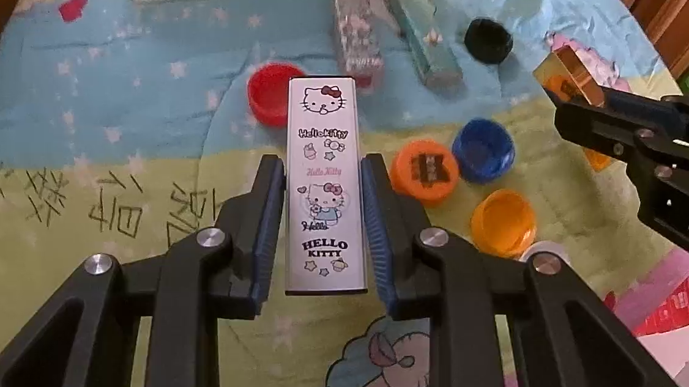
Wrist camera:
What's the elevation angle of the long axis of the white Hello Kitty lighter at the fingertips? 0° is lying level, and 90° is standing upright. 2°.
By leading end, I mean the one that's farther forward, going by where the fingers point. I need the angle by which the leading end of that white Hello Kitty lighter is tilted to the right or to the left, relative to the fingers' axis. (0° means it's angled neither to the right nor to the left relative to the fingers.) 1° left.
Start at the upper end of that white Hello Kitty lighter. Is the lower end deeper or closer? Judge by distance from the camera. Closer.
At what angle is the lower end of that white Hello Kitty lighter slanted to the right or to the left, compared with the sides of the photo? 1° right.
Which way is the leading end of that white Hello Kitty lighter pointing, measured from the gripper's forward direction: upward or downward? Up.
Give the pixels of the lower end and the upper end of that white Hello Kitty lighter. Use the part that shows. <324, 294> and <319, 77>
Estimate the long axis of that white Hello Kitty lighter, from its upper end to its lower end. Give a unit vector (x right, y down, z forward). (0.05, 0.93, -0.36)
